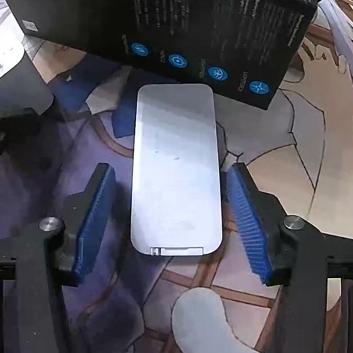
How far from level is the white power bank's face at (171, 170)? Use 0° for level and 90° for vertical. 2 degrees
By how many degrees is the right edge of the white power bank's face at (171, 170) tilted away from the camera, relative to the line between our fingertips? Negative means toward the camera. -3
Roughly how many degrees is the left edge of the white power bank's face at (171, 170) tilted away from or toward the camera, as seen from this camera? 3 degrees away
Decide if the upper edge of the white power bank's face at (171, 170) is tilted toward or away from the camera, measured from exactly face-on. Away
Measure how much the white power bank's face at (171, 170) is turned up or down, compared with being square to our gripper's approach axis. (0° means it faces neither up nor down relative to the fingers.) 45 degrees up
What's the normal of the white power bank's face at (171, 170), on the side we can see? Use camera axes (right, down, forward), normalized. [-0.03, -0.26, -0.96]
